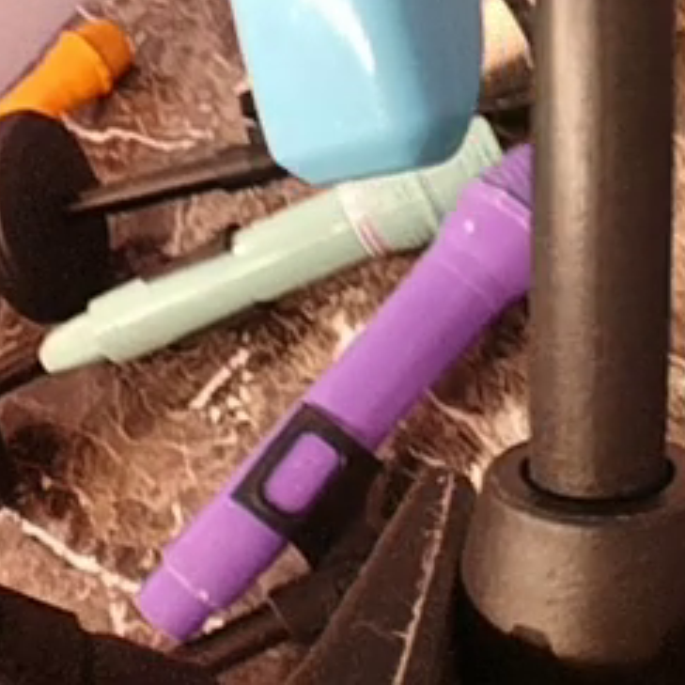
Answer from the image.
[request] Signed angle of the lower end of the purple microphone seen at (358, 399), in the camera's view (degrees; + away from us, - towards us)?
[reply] -4
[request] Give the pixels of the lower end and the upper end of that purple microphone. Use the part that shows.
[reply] (157, 628) and (555, 167)
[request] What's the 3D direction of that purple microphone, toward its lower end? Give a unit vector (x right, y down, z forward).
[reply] [-0.66, 0.75, -0.10]
